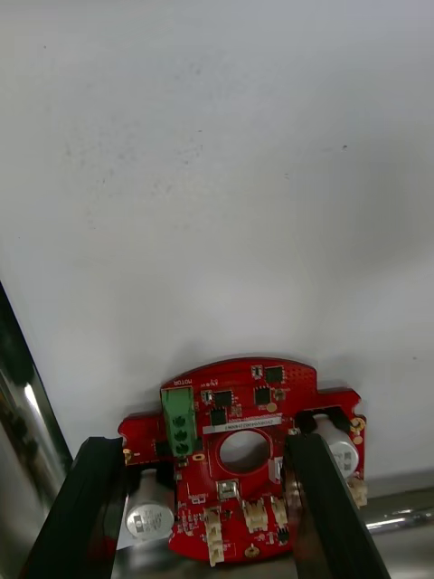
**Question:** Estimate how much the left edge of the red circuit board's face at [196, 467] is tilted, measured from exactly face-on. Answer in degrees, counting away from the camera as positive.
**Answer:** -5

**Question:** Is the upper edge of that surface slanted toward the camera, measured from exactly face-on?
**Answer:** yes

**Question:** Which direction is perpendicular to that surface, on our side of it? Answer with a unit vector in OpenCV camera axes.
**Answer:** (0.11, 0.28, -0.95)

